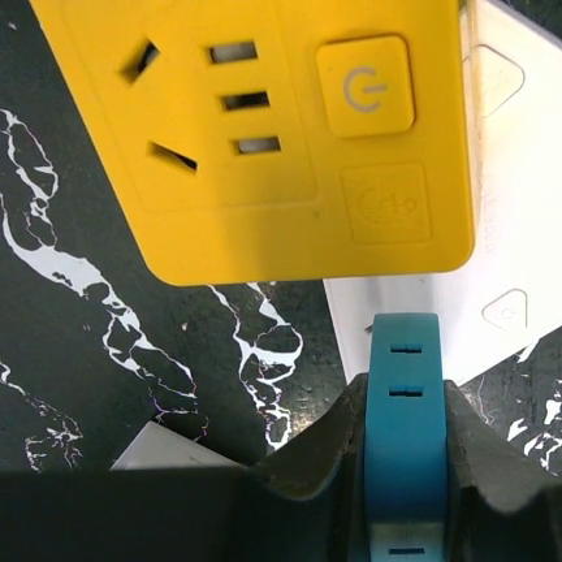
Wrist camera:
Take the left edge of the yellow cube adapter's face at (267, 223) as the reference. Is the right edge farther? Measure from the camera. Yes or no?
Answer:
No.
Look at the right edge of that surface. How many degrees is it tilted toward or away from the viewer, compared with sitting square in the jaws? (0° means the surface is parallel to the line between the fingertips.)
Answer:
Toward the viewer by 4°.
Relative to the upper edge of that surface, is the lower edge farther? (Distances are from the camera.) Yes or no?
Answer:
Yes.
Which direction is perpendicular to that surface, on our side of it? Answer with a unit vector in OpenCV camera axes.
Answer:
x=-0.29, y=0.49, z=-0.82
